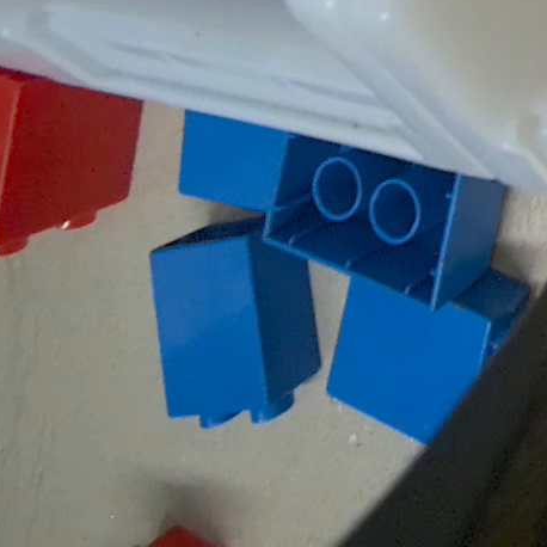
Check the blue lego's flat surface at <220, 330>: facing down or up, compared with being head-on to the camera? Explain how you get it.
Normal (right, down, forward): [-0.68, 0.32, -0.66]
Result: down
